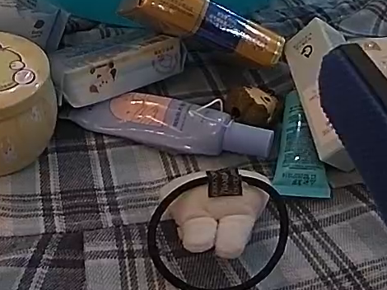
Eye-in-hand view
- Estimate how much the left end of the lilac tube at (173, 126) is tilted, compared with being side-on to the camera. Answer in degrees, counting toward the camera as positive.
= -17
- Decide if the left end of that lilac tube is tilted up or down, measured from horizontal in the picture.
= Up.
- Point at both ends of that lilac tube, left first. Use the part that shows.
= (71, 103) and (276, 143)
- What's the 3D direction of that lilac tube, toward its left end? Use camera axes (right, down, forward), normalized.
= (-0.95, -0.20, 0.24)
